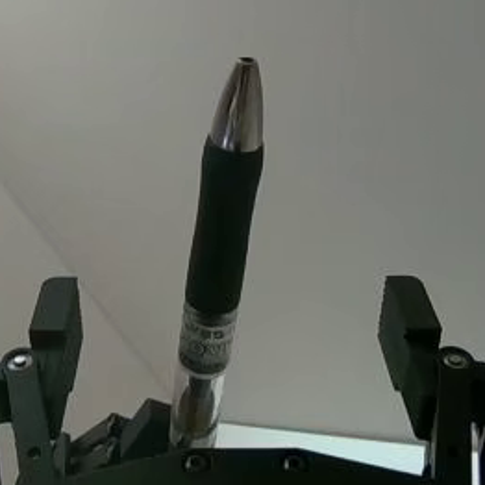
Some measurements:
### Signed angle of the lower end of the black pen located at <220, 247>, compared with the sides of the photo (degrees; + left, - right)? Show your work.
Ends: lower <189, 447>; upper <248, 58>
Result: 9

